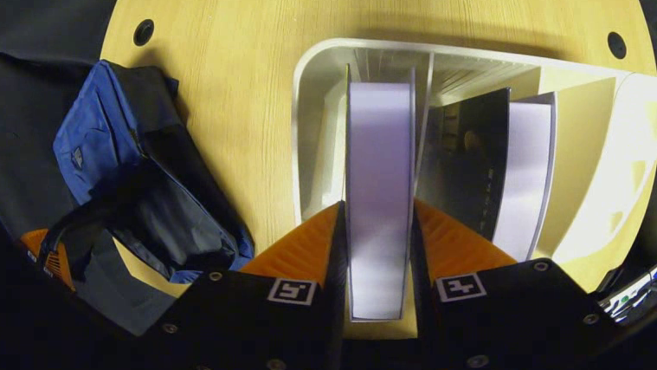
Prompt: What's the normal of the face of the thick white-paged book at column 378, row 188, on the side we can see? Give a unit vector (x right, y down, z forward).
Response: x=-0.12, y=0.23, z=-0.97

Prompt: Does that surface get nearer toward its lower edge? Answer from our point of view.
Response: no

